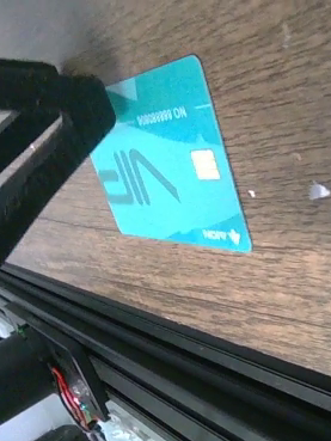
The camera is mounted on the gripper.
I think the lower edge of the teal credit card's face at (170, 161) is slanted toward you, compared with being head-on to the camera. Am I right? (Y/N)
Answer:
N
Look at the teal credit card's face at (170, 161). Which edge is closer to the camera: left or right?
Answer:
The right edge
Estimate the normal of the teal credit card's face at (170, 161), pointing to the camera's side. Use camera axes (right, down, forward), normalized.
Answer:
x=-0.81, y=0.38, z=-0.45
